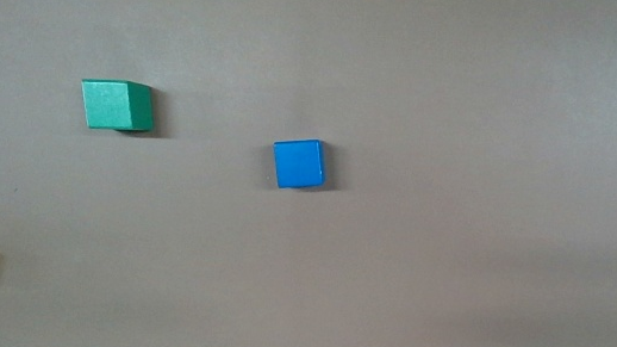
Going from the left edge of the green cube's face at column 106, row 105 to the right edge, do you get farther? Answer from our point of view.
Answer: Nope.
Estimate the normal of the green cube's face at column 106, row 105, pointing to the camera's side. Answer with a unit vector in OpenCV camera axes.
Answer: (-0.12, 0.06, -0.99)
